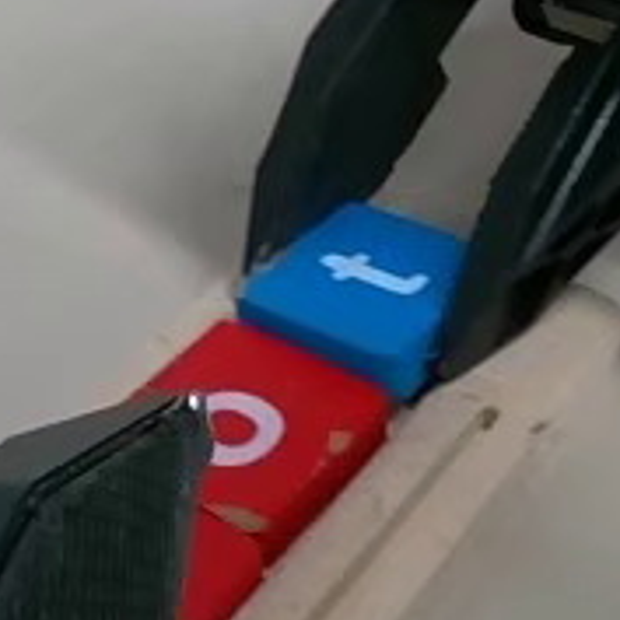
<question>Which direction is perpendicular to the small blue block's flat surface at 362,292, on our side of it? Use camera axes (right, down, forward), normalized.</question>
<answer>[-0.08, -0.74, -0.67]</answer>
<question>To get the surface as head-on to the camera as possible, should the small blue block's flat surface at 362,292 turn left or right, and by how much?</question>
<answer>turn it 5° right</answer>
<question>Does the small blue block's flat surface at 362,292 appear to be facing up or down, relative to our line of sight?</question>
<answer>up</answer>
